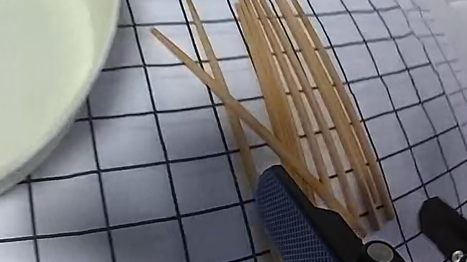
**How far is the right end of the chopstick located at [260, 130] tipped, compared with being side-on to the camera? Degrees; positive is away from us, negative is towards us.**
3

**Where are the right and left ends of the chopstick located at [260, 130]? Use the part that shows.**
[361, 235] and [152, 28]

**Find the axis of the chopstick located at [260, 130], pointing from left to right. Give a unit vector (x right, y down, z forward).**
[0.72, 0.70, 0.00]

